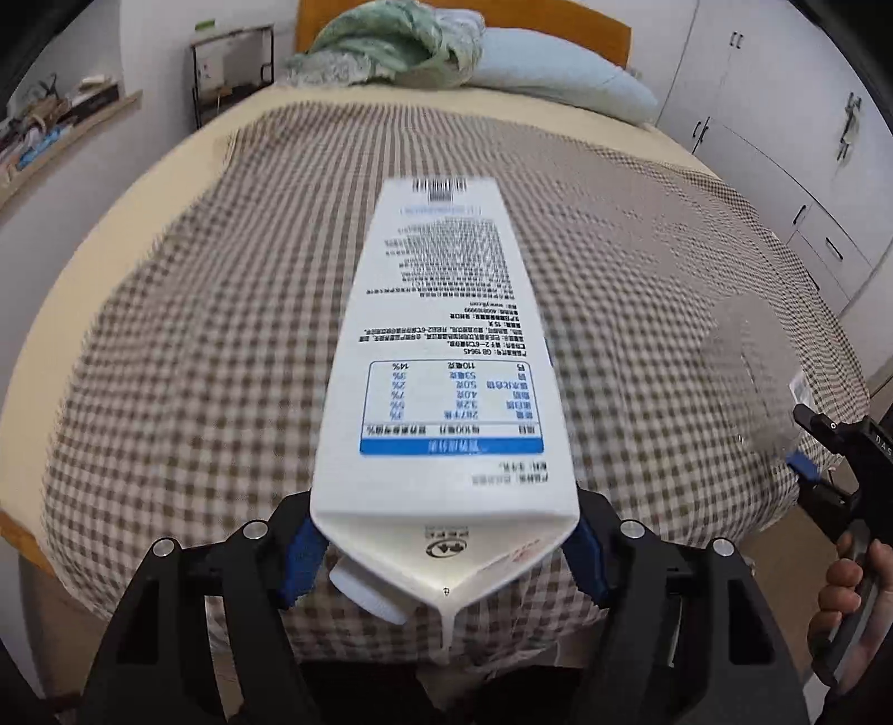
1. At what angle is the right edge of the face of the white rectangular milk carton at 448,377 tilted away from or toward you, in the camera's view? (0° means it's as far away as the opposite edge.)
Away by 2°.
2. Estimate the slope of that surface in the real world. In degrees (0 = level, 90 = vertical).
7°.
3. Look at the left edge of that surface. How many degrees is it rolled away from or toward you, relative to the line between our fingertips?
0°.
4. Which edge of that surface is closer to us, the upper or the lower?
Lower.
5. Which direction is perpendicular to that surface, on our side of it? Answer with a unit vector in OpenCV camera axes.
(0.02, -0.60, -0.80)
